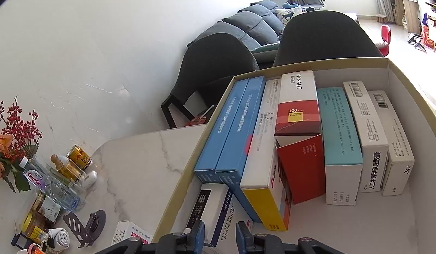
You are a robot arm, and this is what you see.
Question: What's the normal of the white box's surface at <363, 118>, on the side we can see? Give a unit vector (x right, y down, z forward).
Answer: x=-0.45, y=-0.73, z=-0.51

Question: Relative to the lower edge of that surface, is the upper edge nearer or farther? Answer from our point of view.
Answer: farther

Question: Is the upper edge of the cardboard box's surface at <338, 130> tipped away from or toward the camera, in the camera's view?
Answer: away

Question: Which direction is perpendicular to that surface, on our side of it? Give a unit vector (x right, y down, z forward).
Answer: x=-0.41, y=-0.74, z=-0.53

